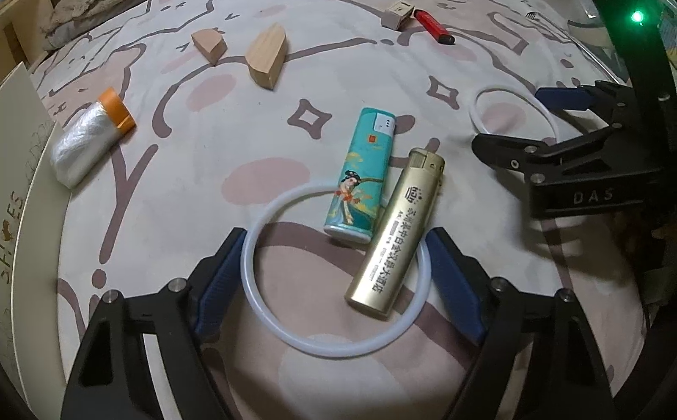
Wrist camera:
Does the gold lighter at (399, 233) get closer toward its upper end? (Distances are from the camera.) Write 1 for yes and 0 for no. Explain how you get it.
Ends: upper (429, 151); lower (364, 312)
Axis, lower to upper (right, down, forward): x=0.44, y=-0.83, z=0.35
Result: 0
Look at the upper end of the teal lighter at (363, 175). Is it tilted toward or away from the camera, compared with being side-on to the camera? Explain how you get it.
Ends: upper (379, 109); lower (345, 241)
Axis, lower to upper (right, down, forward): x=0.26, y=-0.85, z=0.46
Result: Away
